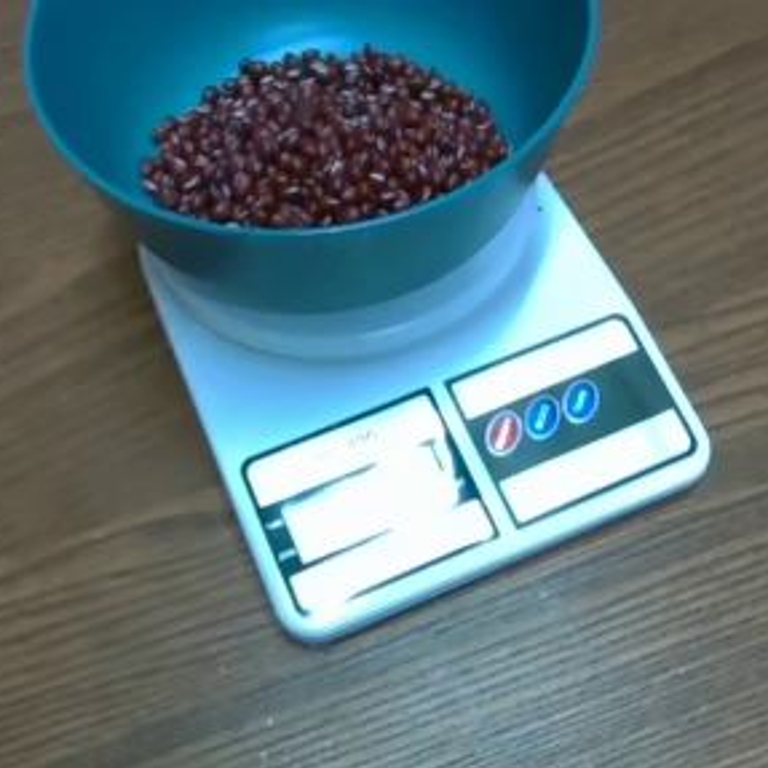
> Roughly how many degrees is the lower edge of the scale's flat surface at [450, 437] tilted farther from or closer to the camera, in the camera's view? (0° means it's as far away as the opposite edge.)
closer to the camera by 22°
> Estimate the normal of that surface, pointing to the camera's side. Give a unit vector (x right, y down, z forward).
[-0.02, -0.42, -0.91]
